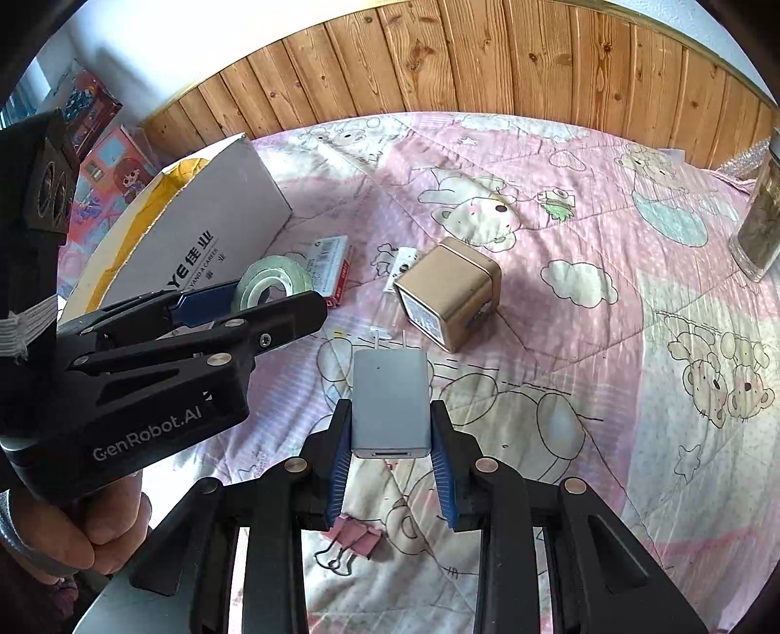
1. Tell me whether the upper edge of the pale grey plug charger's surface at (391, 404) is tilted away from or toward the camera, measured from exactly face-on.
Away.
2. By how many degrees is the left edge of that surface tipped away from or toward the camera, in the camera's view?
Away by 2 degrees.
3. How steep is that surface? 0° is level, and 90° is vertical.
12 degrees.
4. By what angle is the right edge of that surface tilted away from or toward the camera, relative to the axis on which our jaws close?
Toward by 2 degrees.
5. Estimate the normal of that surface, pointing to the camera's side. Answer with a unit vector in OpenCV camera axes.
(-0.03, -0.51, -0.86)
